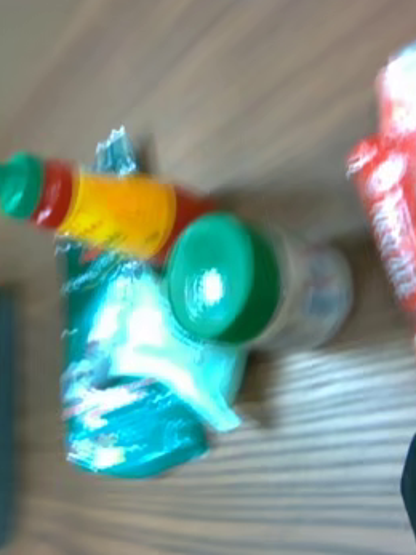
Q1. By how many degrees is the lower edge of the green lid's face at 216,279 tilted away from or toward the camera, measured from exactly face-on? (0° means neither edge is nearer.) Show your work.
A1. Normal (right, down, forward): x=-0.73, y=-0.16, z=-0.67
Result: toward by 13°

